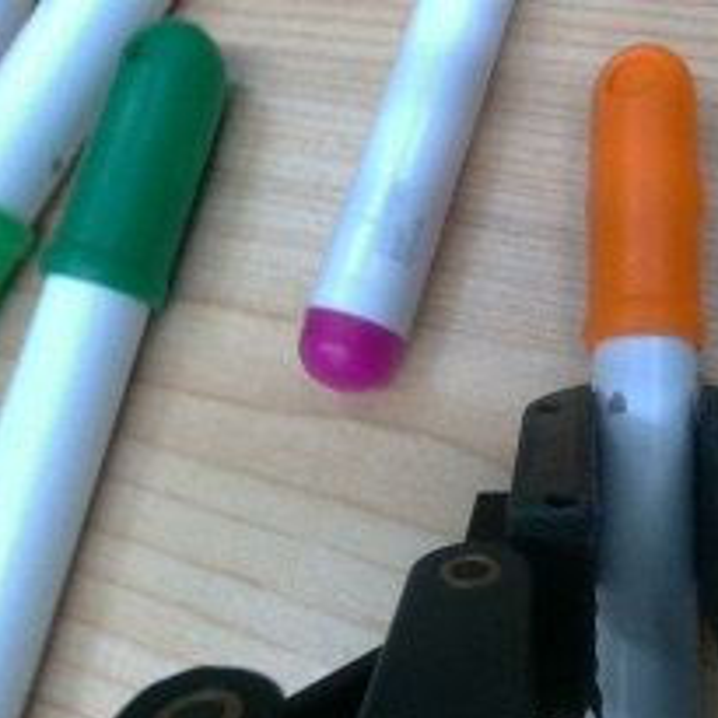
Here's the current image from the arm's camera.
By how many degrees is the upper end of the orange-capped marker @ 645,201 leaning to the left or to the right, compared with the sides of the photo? Right by 2 degrees.
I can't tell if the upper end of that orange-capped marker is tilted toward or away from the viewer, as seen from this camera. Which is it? Away.
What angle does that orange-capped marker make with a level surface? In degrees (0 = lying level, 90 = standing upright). 1 degree.
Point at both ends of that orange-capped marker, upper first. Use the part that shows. 650,43 and 642,345
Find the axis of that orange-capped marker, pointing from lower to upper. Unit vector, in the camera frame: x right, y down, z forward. x=0.10, y=-0.97, z=0.24
